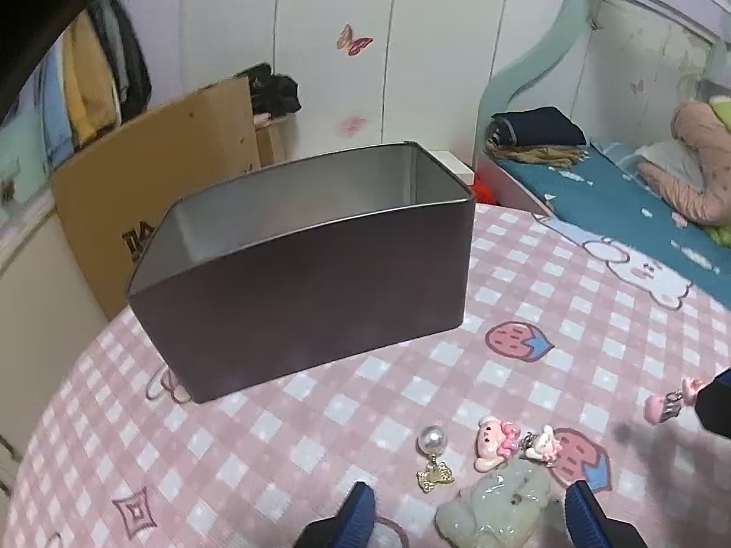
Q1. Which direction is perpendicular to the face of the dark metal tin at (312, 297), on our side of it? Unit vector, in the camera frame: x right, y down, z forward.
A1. (0.21, 0.55, -0.81)

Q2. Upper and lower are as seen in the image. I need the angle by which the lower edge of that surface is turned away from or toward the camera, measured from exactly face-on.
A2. 37 degrees away

